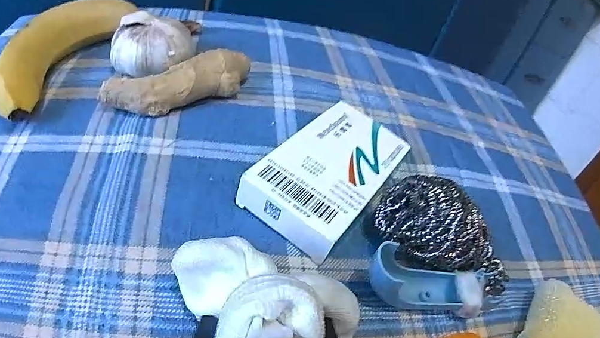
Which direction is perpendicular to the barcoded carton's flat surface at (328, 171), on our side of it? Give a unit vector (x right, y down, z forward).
(0.25, -0.68, -0.69)
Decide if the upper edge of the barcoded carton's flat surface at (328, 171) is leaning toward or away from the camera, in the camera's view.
away
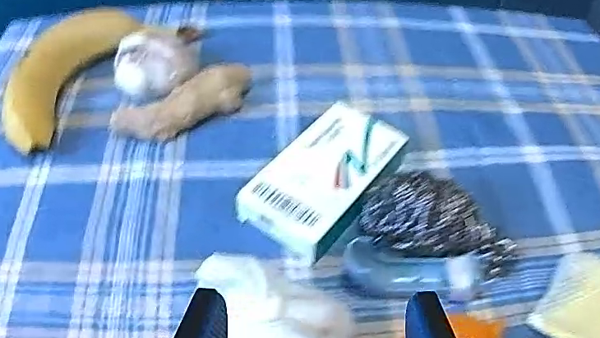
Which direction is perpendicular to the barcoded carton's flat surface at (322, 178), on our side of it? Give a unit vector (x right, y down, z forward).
(0.03, -0.66, -0.75)
